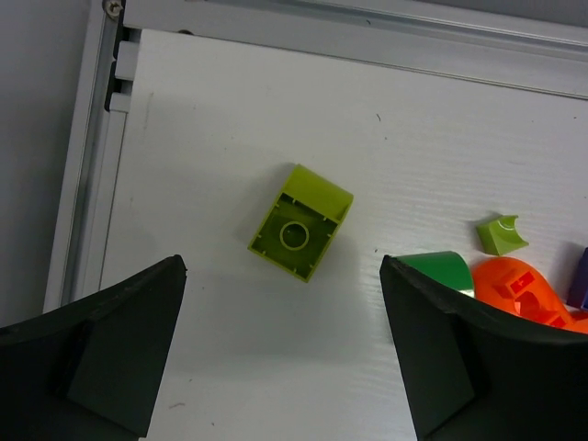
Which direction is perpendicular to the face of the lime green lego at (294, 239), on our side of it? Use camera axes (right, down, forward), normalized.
x=-0.02, y=-0.09, z=-1.00
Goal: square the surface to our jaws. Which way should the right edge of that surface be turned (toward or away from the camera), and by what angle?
0°
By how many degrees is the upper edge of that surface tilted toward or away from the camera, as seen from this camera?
away by 2°
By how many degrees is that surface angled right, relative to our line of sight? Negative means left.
-1
